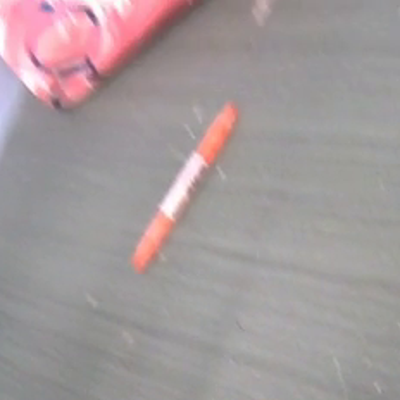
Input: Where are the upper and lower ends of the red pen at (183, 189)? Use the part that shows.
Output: (236, 106) and (133, 269)
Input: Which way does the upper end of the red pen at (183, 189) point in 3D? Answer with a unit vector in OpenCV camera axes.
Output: (0.55, -0.83, 0.11)
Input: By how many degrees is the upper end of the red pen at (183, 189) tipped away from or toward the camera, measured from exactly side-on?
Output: 7° away from the camera
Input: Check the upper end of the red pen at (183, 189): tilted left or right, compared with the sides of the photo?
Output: right
